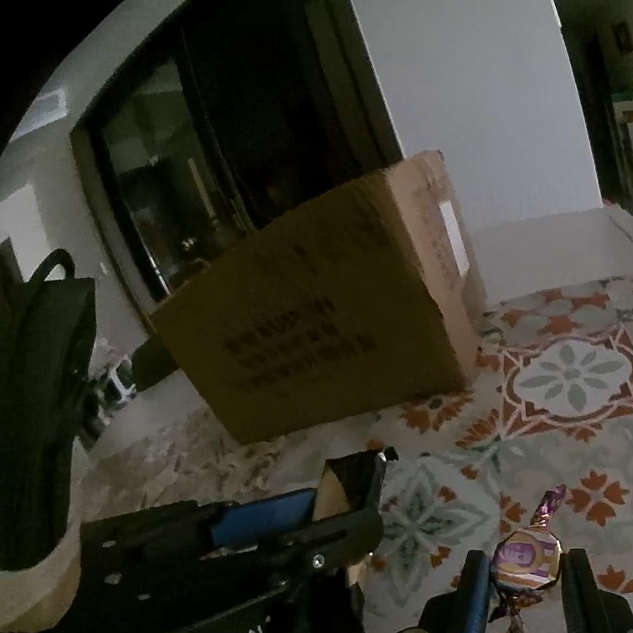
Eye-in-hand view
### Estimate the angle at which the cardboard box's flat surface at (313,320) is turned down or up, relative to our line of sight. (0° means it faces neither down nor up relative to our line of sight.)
Down by 33°.

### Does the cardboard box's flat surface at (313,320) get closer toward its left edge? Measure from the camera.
No.

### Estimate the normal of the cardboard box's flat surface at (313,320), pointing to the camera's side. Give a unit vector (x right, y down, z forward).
(-0.38, 0.49, -0.78)

